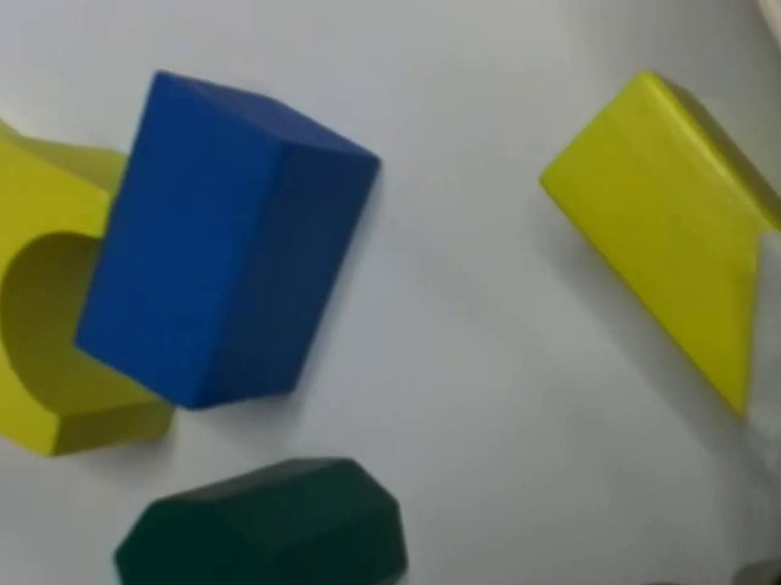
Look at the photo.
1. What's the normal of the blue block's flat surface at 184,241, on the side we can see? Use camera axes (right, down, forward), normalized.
x=-0.50, y=0.08, z=-0.86
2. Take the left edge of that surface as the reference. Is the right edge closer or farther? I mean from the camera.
Closer.
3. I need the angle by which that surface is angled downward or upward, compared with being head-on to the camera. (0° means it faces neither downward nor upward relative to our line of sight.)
Downward by 4°.
